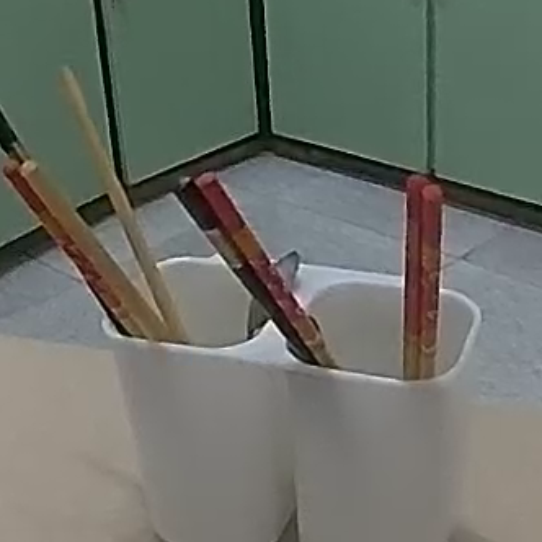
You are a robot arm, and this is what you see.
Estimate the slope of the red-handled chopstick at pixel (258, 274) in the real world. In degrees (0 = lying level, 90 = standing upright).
61°
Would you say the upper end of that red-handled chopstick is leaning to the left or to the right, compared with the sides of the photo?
left
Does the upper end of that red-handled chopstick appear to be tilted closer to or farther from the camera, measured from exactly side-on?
closer
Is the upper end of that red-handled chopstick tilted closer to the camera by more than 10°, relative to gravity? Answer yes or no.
yes
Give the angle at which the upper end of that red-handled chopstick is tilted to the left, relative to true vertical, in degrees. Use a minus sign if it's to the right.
24
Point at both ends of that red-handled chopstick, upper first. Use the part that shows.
(188, 177) and (328, 371)
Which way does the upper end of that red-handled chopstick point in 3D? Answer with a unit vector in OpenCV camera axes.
(-0.44, -0.62, -0.65)
